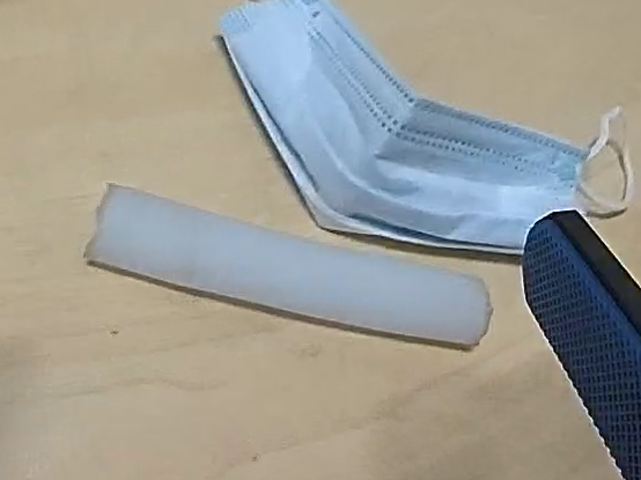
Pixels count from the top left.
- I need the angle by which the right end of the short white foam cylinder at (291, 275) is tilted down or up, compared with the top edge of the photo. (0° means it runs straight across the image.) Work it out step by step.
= Ends: right (492, 315); left (93, 222)
Result: 13° down
